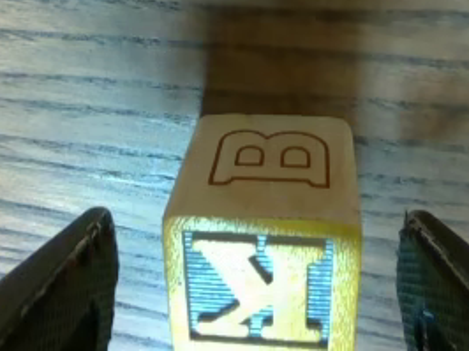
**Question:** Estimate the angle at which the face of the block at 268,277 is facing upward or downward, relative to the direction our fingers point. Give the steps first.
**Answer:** Normal (right, down, forward): (-0.08, 0.51, -0.86)
Fingers: (0.04, -0.62, 0.78)
Result: 8° up

